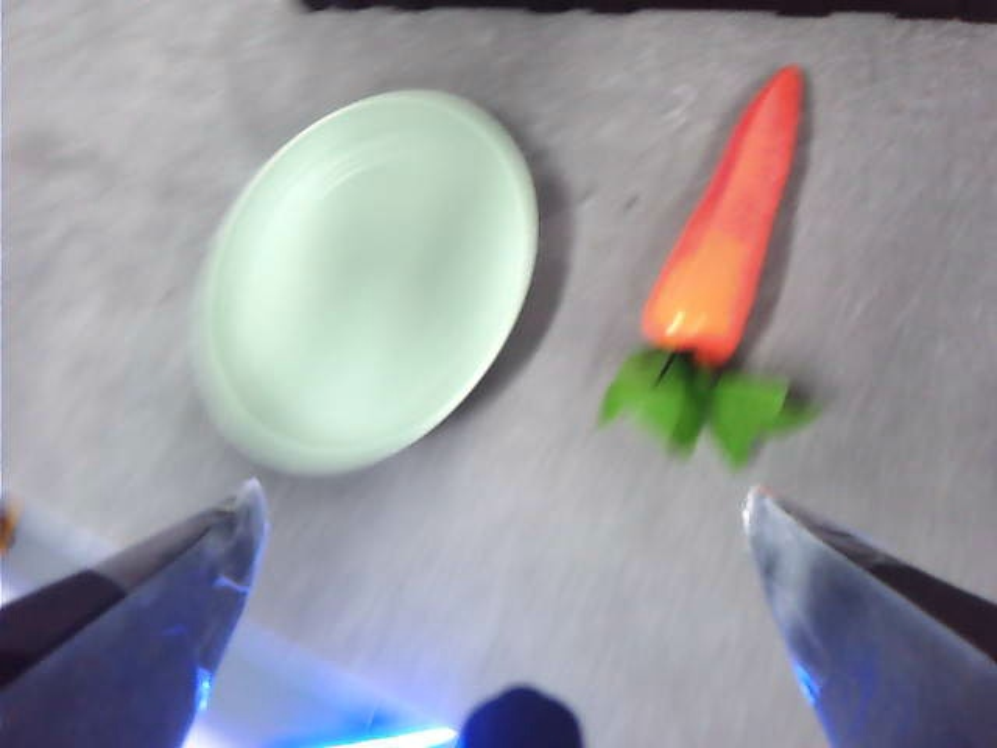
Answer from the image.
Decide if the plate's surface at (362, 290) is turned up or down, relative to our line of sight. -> Up.
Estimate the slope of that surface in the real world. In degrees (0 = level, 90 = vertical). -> 1°.
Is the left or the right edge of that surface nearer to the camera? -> The right edge.
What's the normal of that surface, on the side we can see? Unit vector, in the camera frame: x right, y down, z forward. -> x=-0.40, y=-0.25, z=-0.88
